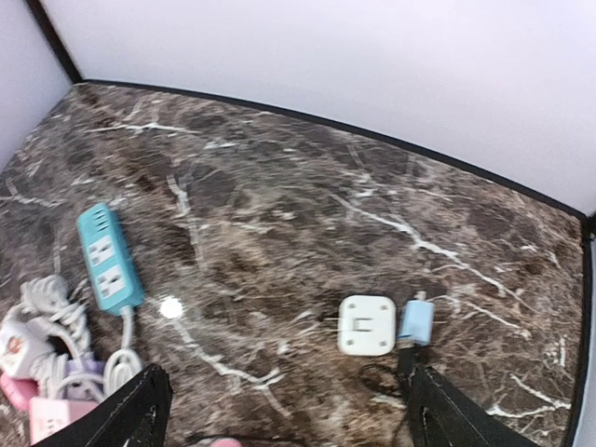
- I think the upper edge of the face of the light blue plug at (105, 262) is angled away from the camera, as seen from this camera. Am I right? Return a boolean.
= true
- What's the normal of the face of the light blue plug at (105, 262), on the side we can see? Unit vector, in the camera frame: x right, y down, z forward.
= (-0.04, -0.47, -0.88)
